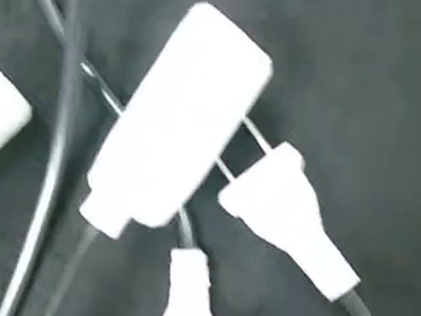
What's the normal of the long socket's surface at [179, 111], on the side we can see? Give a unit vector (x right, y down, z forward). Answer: (0.14, 0.02, -0.99)
